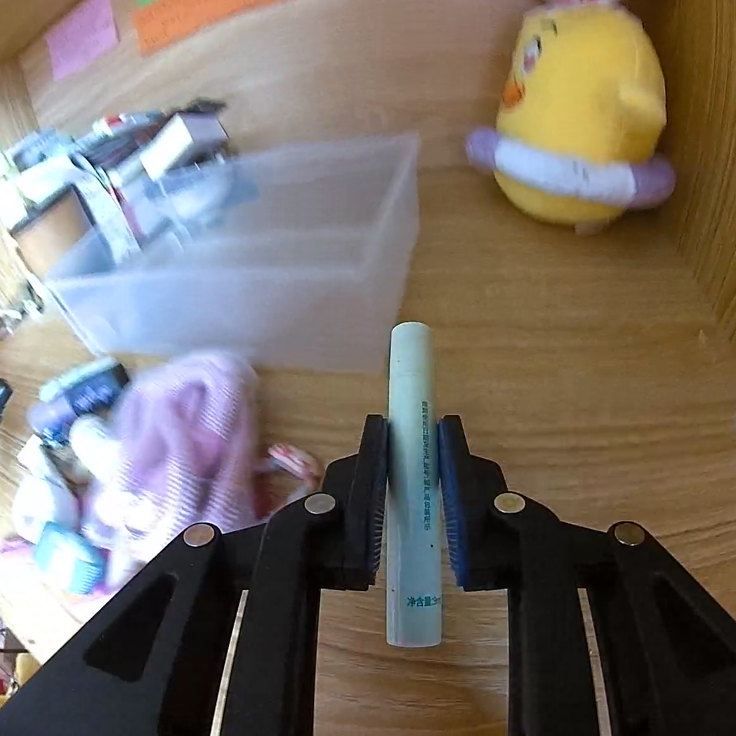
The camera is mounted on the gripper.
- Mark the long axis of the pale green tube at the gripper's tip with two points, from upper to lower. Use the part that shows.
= (410, 322) and (414, 647)
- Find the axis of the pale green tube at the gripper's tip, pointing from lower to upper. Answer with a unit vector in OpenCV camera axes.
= (0.04, -0.89, 0.46)
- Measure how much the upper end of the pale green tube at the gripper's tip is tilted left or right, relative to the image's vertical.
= Left by 1°.
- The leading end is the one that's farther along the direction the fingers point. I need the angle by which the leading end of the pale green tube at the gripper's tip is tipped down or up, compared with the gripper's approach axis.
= Up by 42°.
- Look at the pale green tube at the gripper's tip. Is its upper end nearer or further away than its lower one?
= Further away.
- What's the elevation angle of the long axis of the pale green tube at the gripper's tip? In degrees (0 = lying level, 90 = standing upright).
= 12°.
